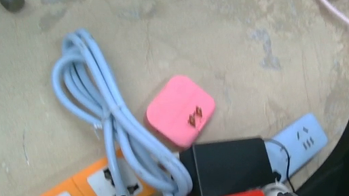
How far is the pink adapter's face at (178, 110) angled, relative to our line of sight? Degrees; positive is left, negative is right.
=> -15
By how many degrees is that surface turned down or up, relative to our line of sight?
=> up by 17°
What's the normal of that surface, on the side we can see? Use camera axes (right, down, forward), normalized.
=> [0.24, -0.32, -0.92]
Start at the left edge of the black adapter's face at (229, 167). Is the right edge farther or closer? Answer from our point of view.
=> farther
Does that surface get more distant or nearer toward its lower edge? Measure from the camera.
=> nearer
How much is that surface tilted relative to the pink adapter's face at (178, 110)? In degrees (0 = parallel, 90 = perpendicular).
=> 7°
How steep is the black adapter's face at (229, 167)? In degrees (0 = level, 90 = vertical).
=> 5°
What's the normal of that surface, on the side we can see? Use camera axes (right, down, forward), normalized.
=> [0.26, -0.43, -0.86]
